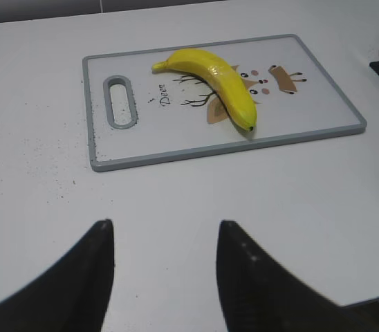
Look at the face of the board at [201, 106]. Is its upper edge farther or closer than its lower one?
Farther
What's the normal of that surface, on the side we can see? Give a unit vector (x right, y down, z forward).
(0.04, -0.60, -0.80)
